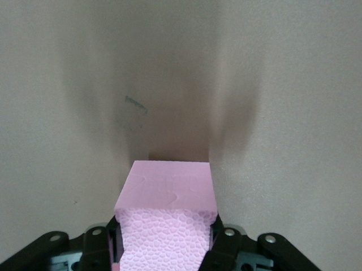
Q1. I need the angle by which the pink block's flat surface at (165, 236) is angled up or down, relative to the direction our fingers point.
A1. 14° down.

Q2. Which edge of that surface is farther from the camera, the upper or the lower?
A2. Lower.

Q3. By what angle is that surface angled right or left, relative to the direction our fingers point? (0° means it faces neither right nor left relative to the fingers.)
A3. 3° left.

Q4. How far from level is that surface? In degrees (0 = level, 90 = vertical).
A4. 7°.

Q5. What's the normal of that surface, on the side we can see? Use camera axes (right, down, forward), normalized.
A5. (-0.05, 0.31, -0.95)

